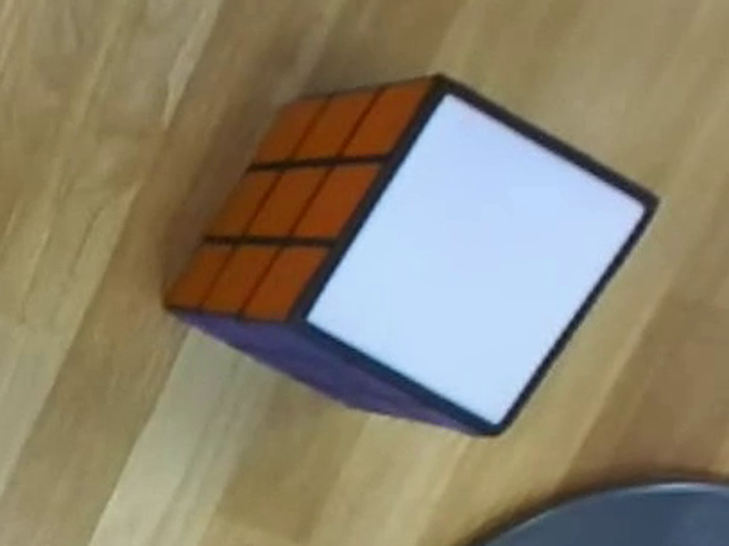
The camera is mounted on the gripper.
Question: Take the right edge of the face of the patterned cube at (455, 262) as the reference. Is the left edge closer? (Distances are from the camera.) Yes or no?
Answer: Yes

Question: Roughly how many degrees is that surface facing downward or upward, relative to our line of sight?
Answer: Down by 3 deg

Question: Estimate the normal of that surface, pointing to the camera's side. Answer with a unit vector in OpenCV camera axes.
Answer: x=0.54, y=0.04, z=-0.84

